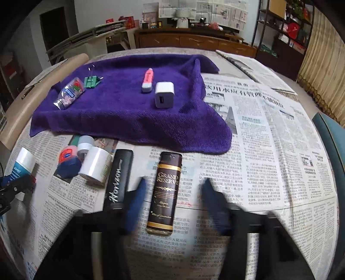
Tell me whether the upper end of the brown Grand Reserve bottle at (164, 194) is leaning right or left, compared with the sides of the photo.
Right.

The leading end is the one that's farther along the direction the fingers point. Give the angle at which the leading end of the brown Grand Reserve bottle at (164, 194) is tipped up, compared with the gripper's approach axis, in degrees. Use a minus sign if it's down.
42

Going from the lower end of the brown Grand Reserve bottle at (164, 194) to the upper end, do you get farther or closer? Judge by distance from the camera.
Farther.

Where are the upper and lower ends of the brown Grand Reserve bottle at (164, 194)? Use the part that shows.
(171, 152) and (158, 235)

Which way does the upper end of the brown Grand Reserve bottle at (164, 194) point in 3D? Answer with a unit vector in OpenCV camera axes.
[0.14, -0.80, 0.58]

